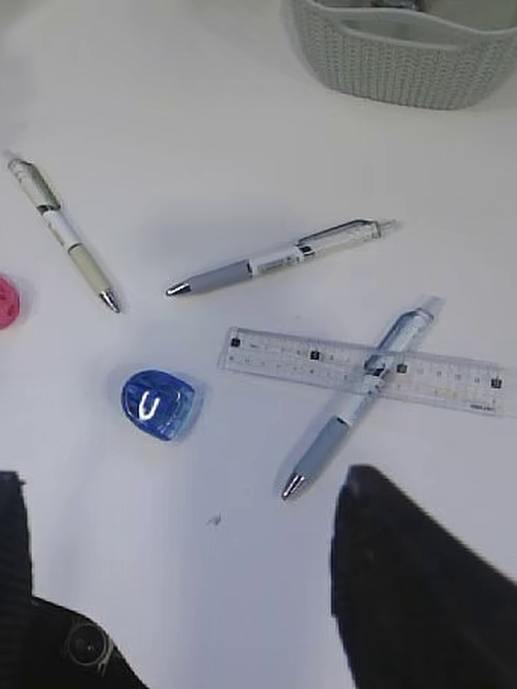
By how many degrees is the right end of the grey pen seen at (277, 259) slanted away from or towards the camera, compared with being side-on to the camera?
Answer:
away from the camera by 7°
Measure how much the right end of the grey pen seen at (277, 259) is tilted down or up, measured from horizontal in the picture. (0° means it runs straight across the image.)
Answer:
up by 18°
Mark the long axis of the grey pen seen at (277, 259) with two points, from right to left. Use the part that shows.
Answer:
(394, 219) and (167, 295)
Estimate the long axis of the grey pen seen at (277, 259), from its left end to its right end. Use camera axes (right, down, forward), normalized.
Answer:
(0.95, -0.31, 0.05)
